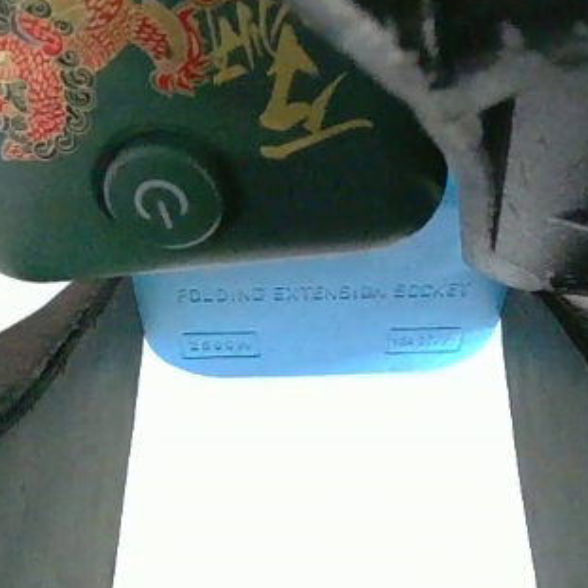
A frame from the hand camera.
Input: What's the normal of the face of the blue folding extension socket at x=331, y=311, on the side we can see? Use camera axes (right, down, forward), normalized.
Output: x=0.02, y=0.71, z=-0.71
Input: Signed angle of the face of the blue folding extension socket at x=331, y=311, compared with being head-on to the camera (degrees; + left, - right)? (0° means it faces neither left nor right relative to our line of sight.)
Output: -4
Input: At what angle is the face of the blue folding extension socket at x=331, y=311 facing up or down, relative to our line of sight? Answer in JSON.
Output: {"direction": "down", "degrees": 46}
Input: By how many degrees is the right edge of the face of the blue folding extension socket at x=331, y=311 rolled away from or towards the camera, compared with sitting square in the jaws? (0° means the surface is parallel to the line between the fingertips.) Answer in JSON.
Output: {"direction": "away", "degrees": 4}
